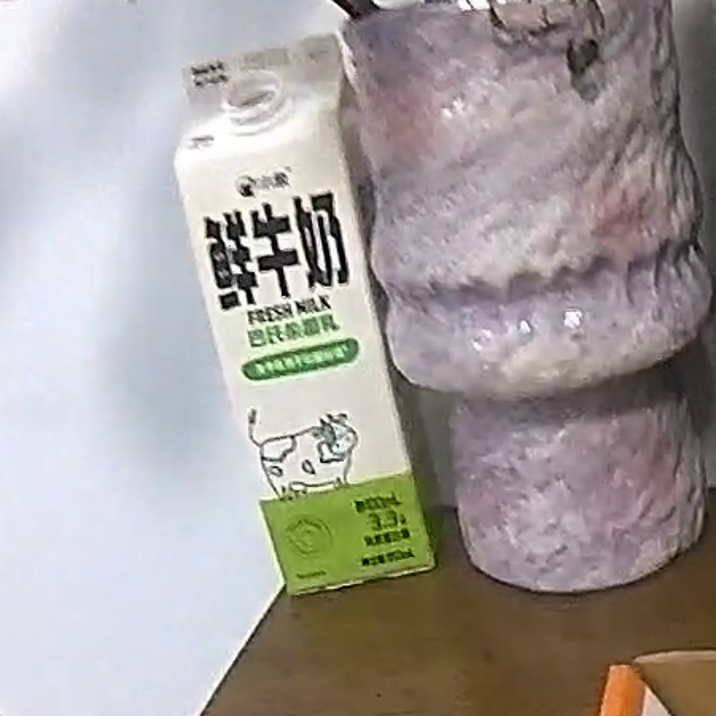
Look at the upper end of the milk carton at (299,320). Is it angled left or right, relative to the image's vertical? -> Left
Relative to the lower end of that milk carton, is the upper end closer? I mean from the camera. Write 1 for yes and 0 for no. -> 1
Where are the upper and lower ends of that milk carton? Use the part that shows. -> (250,51) and (368,586)
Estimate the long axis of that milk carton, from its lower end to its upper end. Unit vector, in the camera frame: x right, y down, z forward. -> x=-0.23, y=-0.94, z=-0.27
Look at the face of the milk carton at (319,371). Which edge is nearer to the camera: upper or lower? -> Upper
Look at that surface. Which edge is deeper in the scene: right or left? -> Left
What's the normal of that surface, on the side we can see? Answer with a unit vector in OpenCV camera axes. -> x=-0.12, y=0.32, z=-0.94
